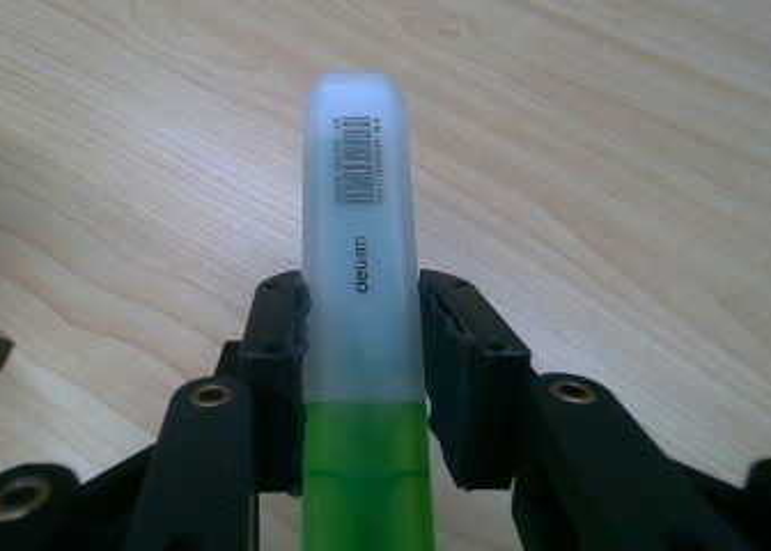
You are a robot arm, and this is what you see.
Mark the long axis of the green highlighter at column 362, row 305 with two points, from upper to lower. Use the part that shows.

column 358, row 72 and column 367, row 550

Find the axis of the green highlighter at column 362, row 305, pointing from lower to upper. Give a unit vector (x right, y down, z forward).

x=-0.03, y=-0.94, z=0.34

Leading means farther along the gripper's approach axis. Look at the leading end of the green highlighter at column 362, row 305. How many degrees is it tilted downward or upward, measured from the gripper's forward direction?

Up by 52 degrees.

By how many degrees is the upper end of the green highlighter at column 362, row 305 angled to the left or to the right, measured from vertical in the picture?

Left by 1 degree.

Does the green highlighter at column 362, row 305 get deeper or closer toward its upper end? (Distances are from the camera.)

Deeper.

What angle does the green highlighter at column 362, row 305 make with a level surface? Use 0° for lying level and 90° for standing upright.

4 degrees.

